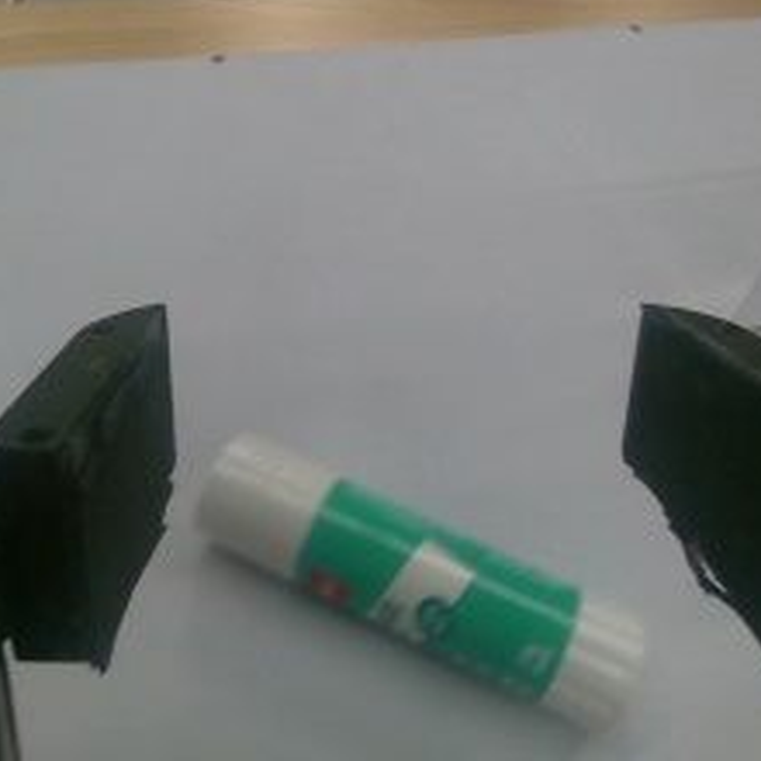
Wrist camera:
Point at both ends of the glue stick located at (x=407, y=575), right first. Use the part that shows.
(x=634, y=684) and (x=207, y=478)

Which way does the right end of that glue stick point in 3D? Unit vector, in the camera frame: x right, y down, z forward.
x=0.91, y=0.38, z=-0.16

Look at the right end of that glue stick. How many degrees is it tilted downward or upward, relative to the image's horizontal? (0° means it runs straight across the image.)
down by 26°

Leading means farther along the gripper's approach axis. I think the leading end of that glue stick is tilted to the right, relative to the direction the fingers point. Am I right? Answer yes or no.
no

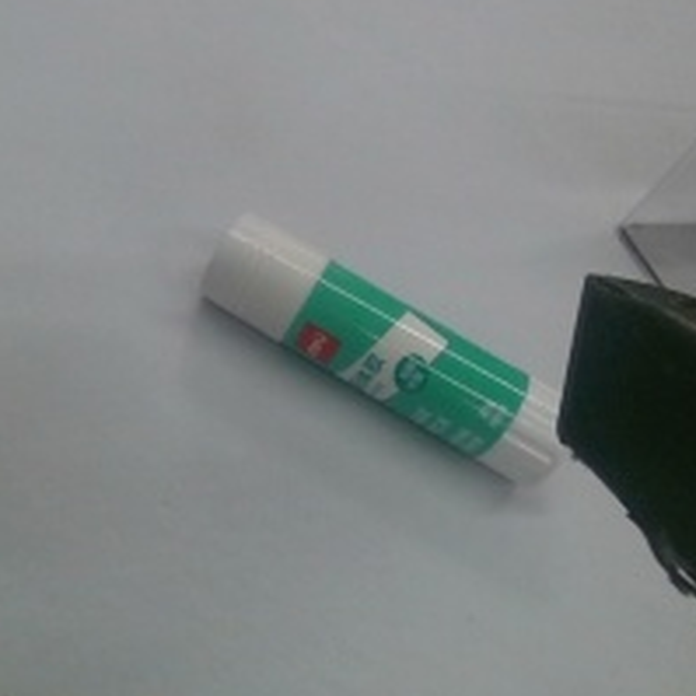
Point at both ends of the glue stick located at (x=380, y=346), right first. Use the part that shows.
(x=563, y=458) and (x=219, y=246)

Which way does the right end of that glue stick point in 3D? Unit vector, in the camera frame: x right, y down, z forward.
x=0.84, y=0.53, z=0.05

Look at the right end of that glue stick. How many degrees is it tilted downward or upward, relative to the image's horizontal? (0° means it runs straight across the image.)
down by 32°

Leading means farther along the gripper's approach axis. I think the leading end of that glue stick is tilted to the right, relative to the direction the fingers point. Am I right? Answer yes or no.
no

